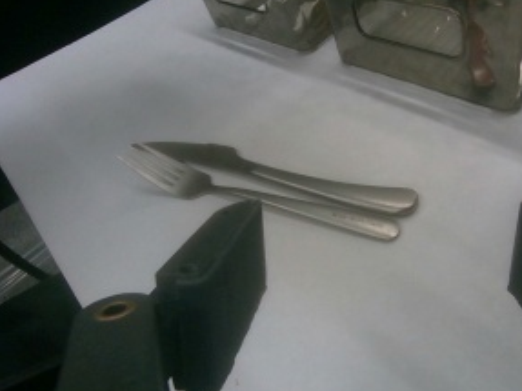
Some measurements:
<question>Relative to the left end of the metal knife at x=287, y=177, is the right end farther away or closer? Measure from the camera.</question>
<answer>closer</answer>
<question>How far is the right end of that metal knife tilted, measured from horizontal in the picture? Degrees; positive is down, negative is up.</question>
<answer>15</answer>
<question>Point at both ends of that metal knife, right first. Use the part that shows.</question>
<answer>x=415, y=211 and x=145, y=139</answer>
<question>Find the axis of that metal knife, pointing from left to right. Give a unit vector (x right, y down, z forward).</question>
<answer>x=0.75, y=0.24, z=-0.61</answer>
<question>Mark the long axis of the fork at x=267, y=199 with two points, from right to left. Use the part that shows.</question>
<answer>x=399, y=231 and x=117, y=163</answer>
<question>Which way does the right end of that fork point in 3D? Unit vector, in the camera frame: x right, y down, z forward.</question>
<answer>x=0.79, y=0.19, z=-0.59</answer>
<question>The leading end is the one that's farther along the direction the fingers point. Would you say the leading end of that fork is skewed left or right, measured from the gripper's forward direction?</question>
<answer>left</answer>
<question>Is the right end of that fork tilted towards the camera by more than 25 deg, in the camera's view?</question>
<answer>yep</answer>
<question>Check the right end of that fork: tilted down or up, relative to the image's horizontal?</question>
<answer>down</answer>
